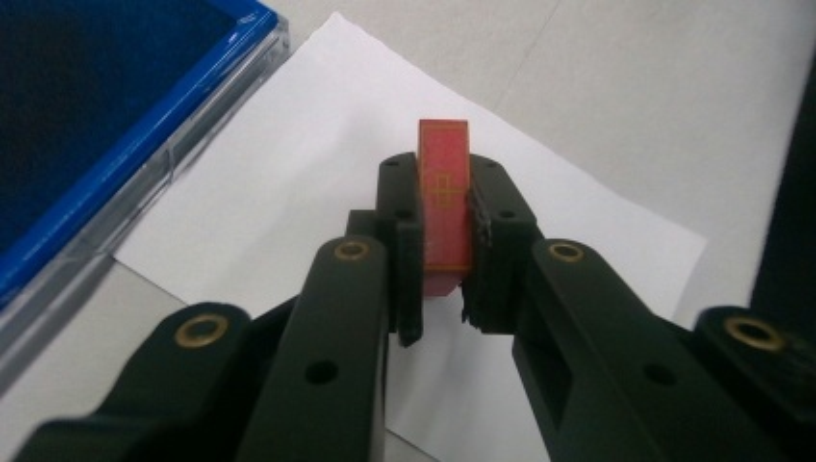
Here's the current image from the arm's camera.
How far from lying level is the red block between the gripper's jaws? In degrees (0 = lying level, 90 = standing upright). 1 degree
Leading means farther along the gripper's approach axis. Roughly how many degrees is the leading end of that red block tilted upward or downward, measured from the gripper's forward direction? 58 degrees upward
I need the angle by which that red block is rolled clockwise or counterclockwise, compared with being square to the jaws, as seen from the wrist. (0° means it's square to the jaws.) 0 degrees
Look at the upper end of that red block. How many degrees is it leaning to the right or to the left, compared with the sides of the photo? 2 degrees to the left
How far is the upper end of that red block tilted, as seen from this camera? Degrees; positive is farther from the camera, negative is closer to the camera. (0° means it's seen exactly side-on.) 19
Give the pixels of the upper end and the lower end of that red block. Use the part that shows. (442, 119) and (447, 295)
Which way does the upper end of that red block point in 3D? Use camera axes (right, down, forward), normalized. x=-0.01, y=-0.97, z=0.26
